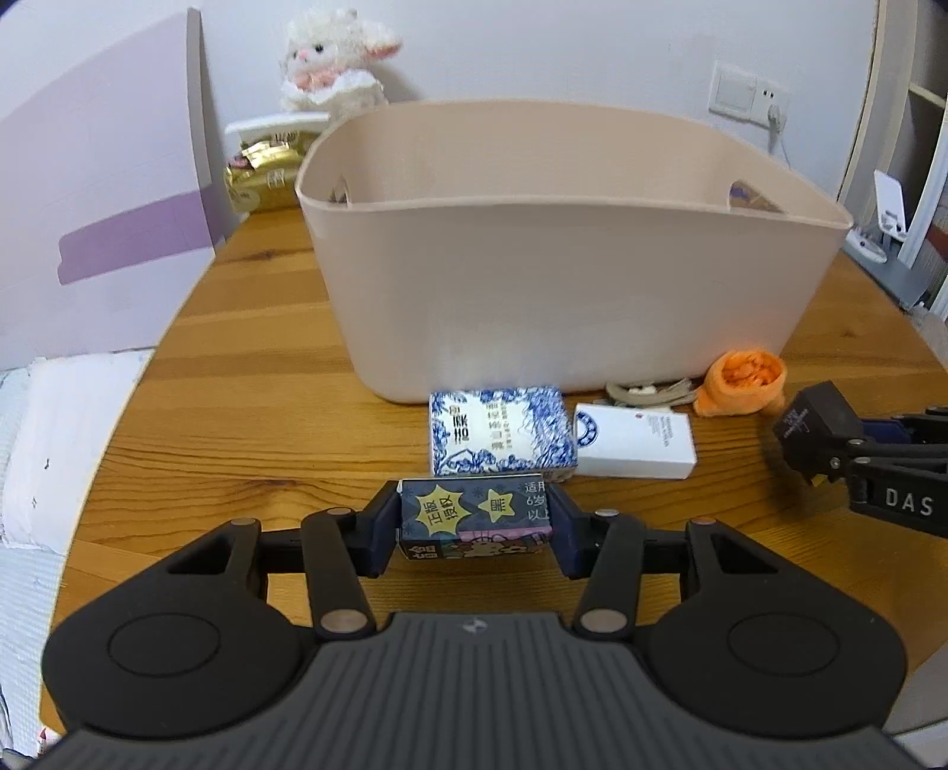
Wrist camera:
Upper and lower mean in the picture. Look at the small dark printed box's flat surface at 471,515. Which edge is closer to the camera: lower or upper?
Lower.
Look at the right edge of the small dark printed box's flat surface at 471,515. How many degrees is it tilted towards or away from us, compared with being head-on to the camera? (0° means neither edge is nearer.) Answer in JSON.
{"direction": "none", "degrees": 0}
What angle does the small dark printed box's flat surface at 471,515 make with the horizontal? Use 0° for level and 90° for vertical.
2 degrees.
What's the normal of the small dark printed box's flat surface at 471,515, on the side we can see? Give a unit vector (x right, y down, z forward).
(0.01, -0.66, -0.75)
